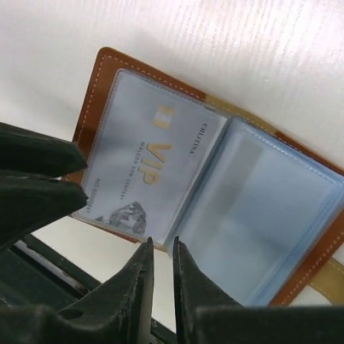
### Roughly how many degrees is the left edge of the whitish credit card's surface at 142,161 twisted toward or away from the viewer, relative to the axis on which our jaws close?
0 deg

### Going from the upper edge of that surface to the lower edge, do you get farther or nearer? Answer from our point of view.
Farther

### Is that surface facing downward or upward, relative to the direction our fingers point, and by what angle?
Upward by 21 deg

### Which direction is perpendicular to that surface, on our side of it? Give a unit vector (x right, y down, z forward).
x=-0.01, y=0.39, z=-0.92

